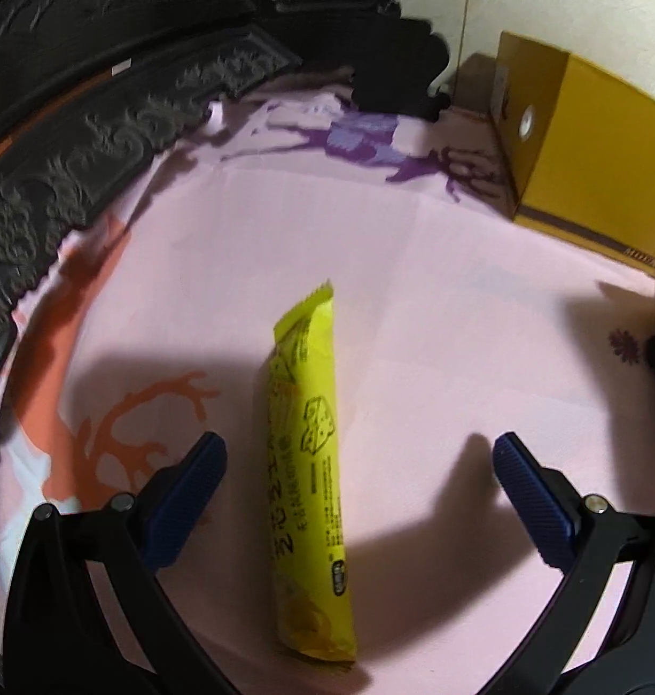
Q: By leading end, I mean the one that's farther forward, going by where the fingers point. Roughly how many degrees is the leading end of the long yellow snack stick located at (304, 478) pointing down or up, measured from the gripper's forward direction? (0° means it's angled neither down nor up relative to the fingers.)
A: up by 44°
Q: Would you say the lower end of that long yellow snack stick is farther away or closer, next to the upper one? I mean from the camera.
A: closer
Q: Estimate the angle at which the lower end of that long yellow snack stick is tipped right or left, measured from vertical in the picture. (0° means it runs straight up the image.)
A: right by 2°
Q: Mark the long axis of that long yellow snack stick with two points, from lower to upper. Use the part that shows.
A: (318, 668) and (304, 282)
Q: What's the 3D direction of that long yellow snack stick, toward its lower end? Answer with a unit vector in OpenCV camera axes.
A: (0.02, 0.87, -0.50)
